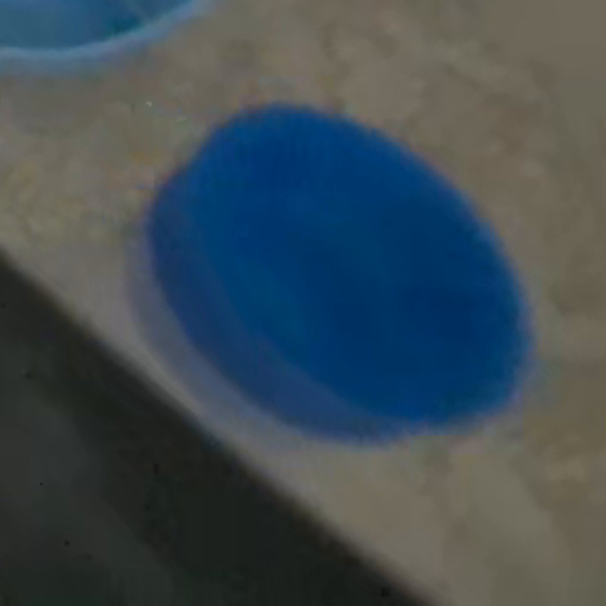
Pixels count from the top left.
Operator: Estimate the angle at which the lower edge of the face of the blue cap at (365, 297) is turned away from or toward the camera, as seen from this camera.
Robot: 3 deg toward the camera.
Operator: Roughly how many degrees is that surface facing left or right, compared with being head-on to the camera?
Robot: 11 deg right.
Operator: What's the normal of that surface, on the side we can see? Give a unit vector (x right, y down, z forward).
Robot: [0.17, -0.04, -0.98]
